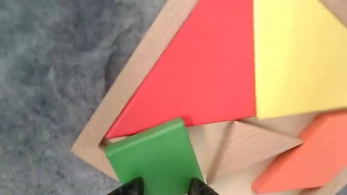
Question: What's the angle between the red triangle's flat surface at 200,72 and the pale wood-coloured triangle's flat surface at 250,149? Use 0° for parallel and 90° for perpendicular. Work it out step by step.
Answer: Normal (right, down, forward): [0.06, 0.16, -0.99]
Other normal: [-0.02, 0.20, -0.98]
Result: 5°

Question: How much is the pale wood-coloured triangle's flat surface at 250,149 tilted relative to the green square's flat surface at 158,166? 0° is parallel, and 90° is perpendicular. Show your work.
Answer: Normal (right, down, forward): [-0.02, 0.20, -0.98]
Other normal: [0.08, 0.21, -0.98]
Result: 6°

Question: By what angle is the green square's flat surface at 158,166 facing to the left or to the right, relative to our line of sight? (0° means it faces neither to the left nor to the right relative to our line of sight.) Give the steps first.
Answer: Normal (right, down, forward): [0.08, 0.21, -0.98]
Result: right by 2°

